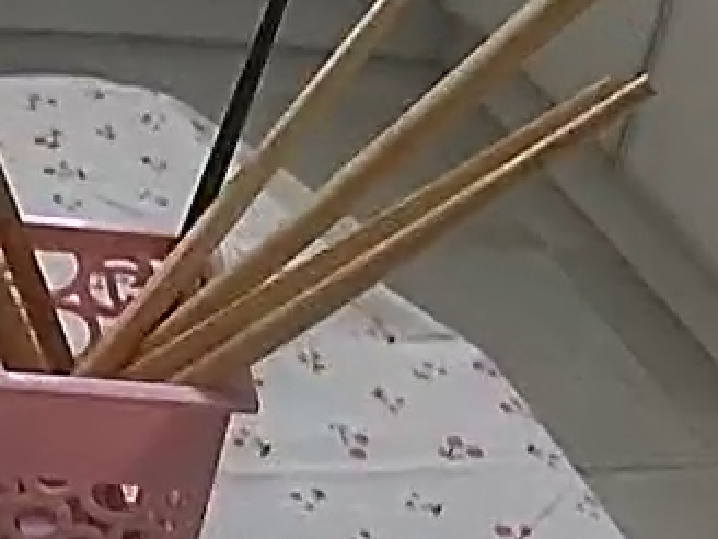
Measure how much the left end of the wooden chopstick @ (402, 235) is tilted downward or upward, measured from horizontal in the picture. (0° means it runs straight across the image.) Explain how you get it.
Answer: Ends: left (155, 395); right (644, 72)
Result: 33° downward
